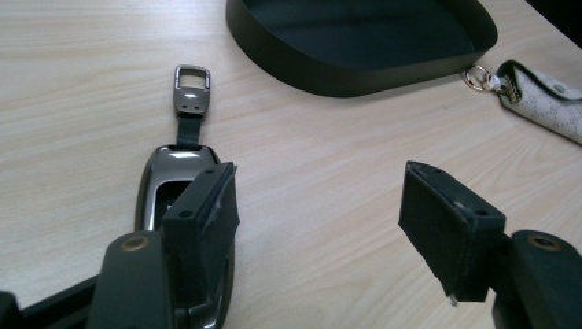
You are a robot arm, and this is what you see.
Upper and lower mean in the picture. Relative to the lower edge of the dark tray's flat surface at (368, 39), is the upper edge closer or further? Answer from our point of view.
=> further
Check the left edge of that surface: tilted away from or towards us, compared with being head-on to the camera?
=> towards
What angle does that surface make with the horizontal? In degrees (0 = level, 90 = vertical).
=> 1°
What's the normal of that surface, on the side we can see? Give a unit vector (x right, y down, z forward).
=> (0.31, -0.47, -0.83)
